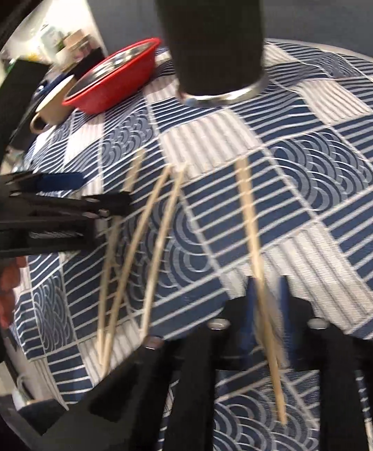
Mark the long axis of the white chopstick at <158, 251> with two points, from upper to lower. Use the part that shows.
<185, 163> and <143, 340>

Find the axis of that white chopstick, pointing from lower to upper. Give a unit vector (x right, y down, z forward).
x=0.24, y=-0.92, z=0.31

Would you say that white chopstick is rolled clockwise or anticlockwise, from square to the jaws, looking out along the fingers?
Clockwise

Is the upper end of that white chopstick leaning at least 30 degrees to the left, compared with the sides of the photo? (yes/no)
No

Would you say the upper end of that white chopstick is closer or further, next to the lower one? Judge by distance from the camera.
Further

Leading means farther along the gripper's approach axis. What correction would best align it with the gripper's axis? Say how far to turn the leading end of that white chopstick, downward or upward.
Turn it down by 54 degrees

